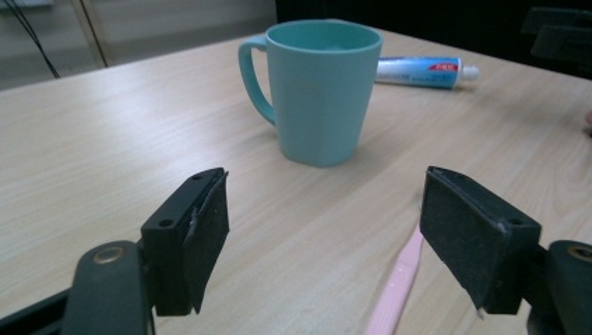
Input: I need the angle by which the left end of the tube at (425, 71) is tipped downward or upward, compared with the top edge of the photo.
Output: 2° up.
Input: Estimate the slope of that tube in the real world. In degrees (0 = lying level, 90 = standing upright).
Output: 4°.
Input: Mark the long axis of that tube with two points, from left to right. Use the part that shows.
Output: (377, 69) and (478, 74)
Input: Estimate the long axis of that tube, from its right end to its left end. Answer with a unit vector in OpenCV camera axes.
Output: [-0.97, -0.11, 0.21]
